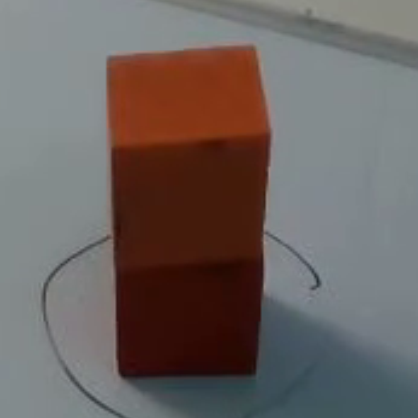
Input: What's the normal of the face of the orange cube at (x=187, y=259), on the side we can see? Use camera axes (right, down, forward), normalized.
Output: x=0.07, y=0.62, z=-0.78
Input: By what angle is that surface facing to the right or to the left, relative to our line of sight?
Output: 5 degrees to the right
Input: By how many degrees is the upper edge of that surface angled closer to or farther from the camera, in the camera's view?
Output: 40 degrees closer to the camera
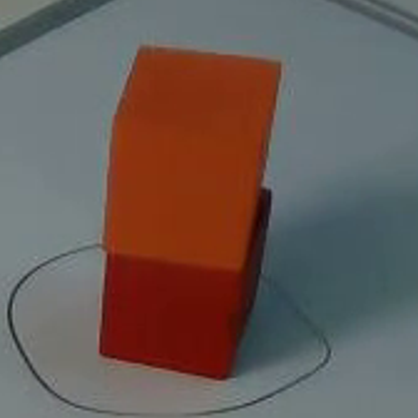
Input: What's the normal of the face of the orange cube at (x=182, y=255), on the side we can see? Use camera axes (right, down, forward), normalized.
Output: x=-0.18, y=0.57, z=-0.80
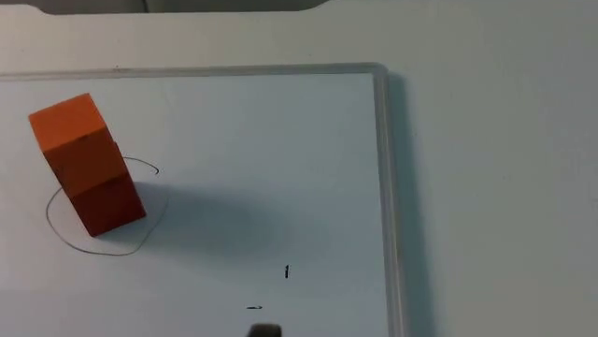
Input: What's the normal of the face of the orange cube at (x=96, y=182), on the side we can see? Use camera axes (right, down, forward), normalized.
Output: x=0.47, y=0.59, z=-0.66
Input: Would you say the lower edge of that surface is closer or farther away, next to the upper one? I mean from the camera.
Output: farther away
